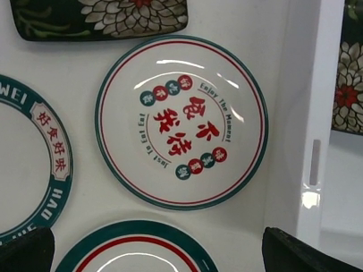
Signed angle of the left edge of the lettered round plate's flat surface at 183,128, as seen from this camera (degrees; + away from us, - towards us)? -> -12
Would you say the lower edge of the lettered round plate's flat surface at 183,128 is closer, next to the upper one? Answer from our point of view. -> yes
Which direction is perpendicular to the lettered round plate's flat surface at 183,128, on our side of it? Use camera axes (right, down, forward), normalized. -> x=0.19, y=-0.20, z=-0.96
